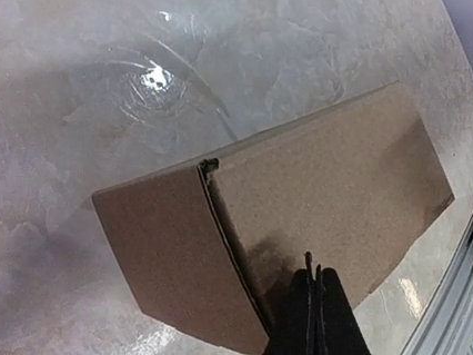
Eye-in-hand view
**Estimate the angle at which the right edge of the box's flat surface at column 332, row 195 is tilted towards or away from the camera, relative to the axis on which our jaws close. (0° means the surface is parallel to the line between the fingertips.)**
44 degrees away from the camera

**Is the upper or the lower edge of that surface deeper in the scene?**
The upper edge

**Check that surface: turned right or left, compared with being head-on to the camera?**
Right

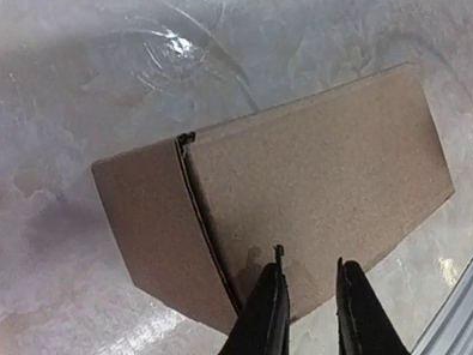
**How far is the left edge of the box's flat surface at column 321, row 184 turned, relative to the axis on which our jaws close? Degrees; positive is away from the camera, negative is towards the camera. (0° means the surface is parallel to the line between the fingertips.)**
-40

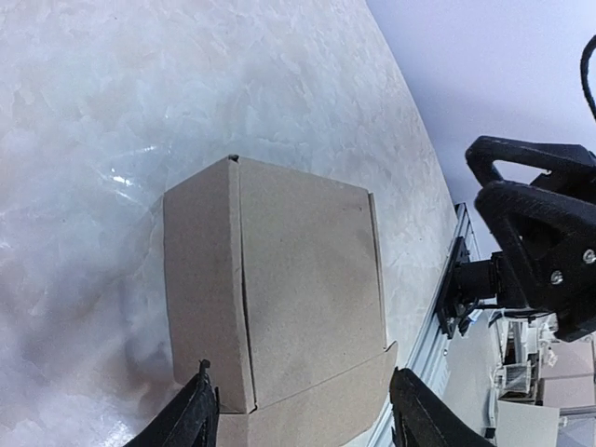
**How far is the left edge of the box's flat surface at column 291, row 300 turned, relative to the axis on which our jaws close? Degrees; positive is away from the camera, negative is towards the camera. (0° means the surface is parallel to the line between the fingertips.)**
-47

